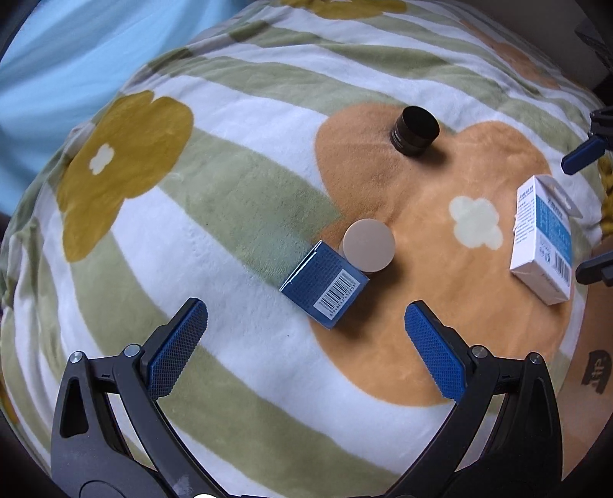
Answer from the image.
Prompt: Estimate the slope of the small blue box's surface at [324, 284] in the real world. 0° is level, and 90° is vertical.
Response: 9°

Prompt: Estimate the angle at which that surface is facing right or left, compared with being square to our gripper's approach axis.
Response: Right by 1°

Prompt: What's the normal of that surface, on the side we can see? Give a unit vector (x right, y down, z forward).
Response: [0.03, -0.18, -0.98]

